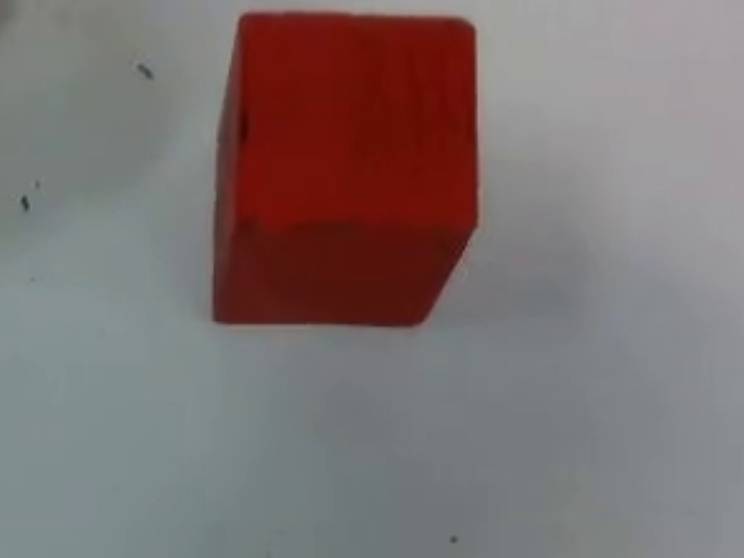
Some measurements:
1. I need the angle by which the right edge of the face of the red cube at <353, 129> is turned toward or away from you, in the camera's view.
10 degrees away
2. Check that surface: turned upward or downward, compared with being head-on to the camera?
up
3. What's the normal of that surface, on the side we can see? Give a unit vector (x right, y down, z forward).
(0.17, -0.44, -0.88)
